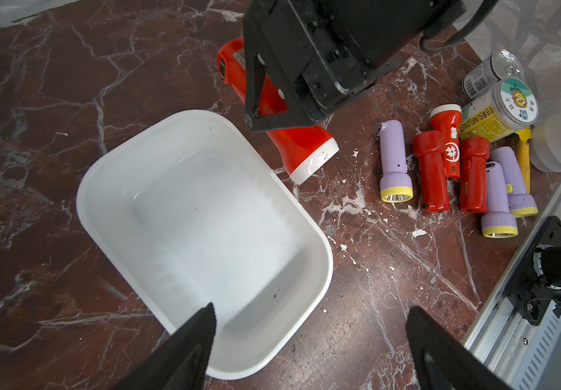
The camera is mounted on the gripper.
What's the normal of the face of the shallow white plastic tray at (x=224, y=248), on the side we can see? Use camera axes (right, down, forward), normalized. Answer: x=0.11, y=-0.22, z=-0.97
